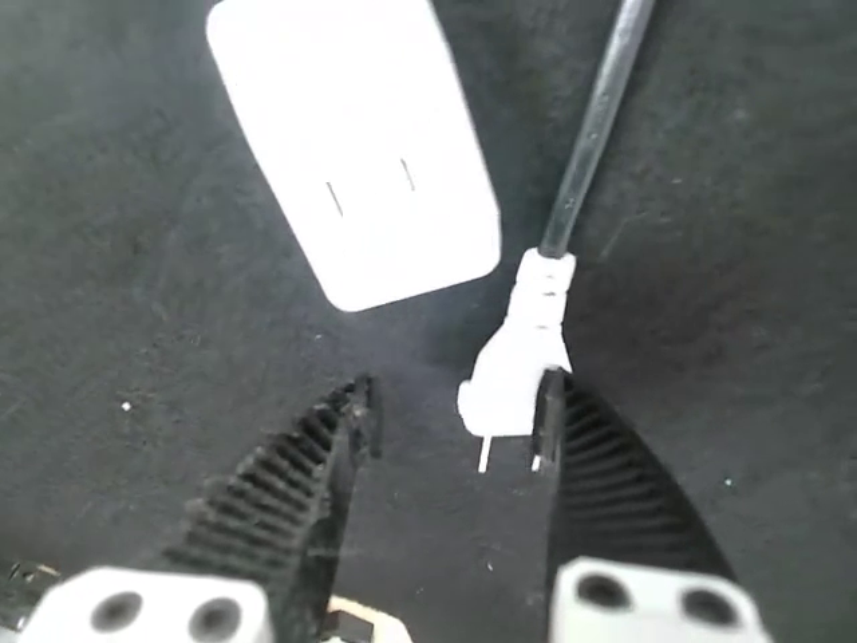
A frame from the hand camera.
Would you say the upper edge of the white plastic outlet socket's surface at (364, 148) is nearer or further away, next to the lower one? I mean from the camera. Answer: Nearer.
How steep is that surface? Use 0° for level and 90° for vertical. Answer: 5°.
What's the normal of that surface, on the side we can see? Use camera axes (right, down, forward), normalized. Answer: [-0.06, 0.51, -0.86]
